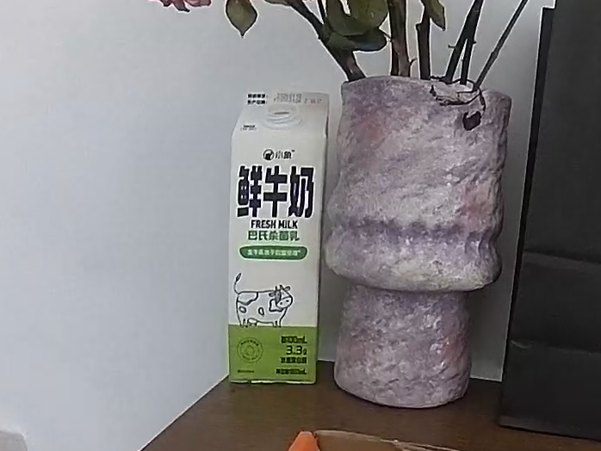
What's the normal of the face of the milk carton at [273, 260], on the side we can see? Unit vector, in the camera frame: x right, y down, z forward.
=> x=-0.07, y=0.10, z=-0.99
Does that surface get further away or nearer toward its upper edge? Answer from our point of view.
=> Nearer
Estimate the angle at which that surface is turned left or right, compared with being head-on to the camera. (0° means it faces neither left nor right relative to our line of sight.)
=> 6 degrees left
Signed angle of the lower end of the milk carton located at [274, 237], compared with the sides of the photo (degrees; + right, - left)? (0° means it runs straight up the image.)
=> 0
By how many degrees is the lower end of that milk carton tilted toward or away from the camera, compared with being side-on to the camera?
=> 7 degrees away from the camera
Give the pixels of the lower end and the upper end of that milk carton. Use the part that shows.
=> [276, 383] and [277, 92]
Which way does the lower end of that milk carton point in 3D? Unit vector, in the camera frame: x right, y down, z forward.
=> x=0.00, y=1.00, z=0.09
